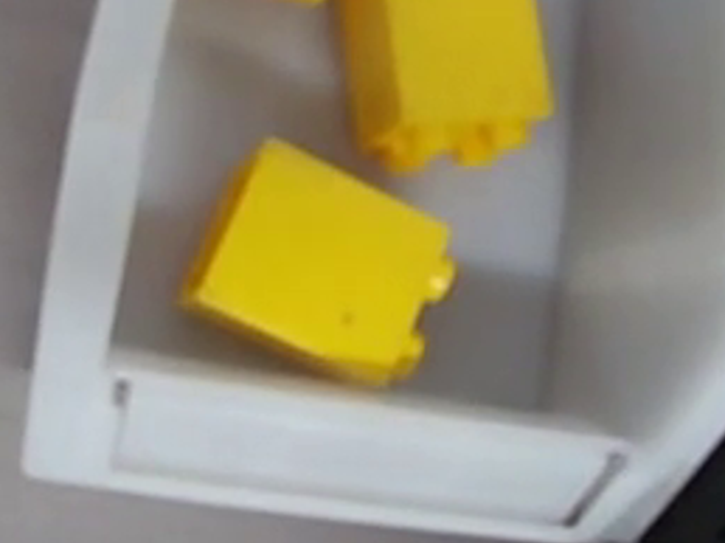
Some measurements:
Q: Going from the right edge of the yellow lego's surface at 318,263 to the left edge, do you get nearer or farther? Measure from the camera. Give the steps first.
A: Normal (right, down, forward): x=0.27, y=-0.08, z=-0.96
Result: nearer
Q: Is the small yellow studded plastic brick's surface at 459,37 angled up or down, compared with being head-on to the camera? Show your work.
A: Normal (right, down, forward): x=0.27, y=-0.09, z=-0.96
Result: up
